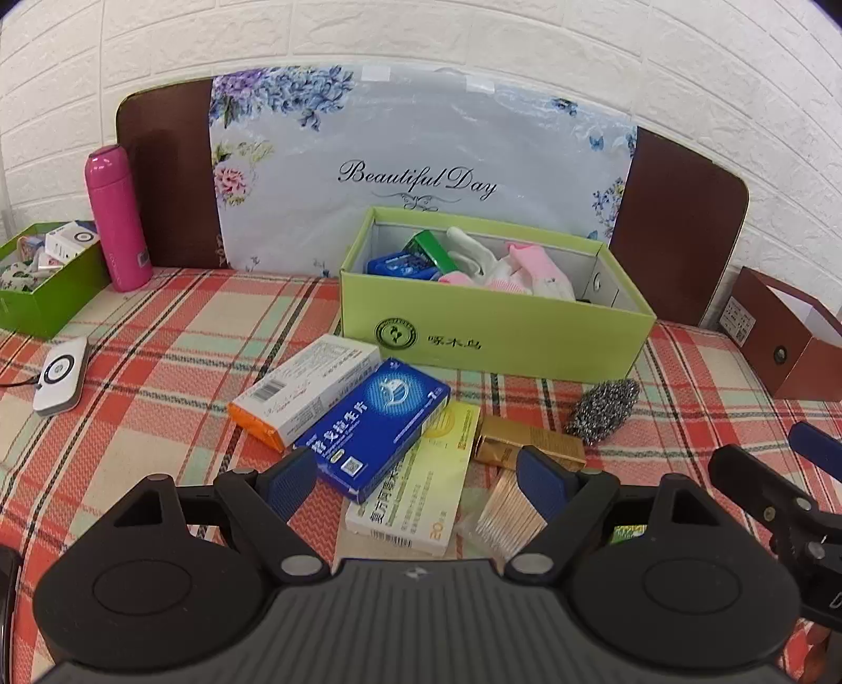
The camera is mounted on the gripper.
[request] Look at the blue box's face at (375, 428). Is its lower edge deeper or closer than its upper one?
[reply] closer
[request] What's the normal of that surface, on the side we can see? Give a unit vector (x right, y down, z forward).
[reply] x=0.06, y=-0.76, z=-0.65
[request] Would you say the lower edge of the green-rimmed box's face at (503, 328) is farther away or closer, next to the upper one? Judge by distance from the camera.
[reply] farther away
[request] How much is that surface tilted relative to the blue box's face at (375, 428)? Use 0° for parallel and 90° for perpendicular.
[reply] 90°
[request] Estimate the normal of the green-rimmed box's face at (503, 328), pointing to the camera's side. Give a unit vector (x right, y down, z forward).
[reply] x=-0.06, y=0.65, z=-0.76
